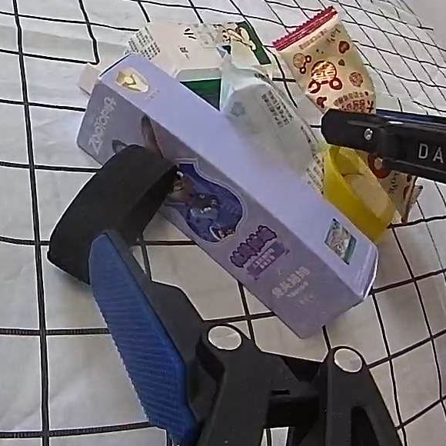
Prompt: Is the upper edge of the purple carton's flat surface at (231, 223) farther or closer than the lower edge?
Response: Closer.

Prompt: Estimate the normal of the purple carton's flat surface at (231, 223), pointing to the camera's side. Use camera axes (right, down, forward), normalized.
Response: x=-0.41, y=0.58, z=-0.71

